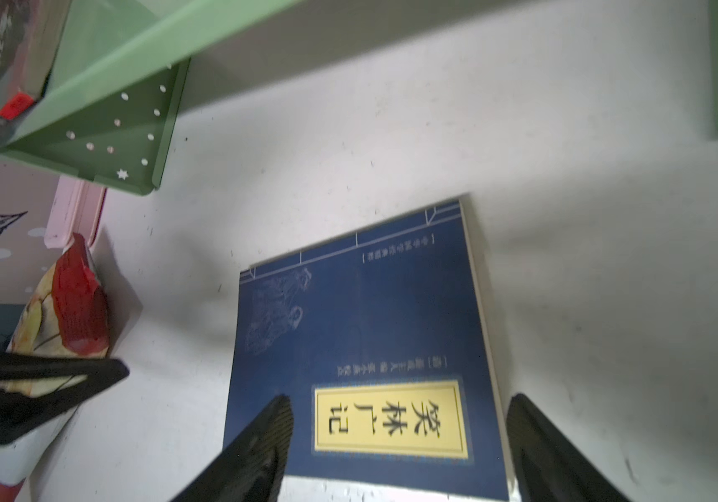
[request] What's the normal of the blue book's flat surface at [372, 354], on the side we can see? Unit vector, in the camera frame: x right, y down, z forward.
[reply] (-0.57, -0.20, -0.80)
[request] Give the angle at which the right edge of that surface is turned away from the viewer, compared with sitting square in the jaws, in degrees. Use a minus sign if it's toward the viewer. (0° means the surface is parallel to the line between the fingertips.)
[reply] -26
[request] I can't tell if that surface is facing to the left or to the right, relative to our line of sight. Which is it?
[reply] to the left
